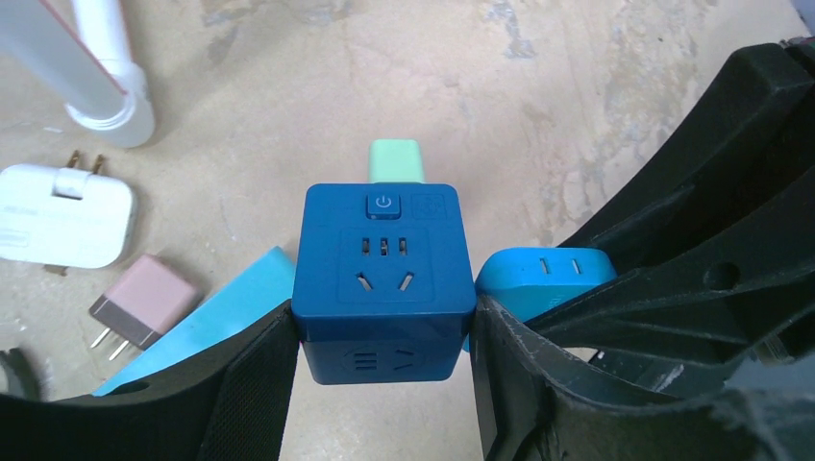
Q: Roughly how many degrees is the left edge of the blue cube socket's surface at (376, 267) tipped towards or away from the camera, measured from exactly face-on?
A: 0°
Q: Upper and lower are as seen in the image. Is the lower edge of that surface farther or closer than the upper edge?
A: closer
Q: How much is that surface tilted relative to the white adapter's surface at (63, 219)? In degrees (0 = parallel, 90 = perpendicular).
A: 38°
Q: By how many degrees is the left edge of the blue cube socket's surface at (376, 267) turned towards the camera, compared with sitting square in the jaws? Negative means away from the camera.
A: 3
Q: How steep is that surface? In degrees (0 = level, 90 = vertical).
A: 35°
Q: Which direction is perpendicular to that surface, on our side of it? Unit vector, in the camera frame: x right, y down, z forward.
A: (0.06, -0.64, -0.77)
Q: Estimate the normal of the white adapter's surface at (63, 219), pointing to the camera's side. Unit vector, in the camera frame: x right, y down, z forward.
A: (0.37, -0.09, -0.92)
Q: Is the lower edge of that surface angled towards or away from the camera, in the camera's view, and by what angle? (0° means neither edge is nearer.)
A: 7° towards the camera
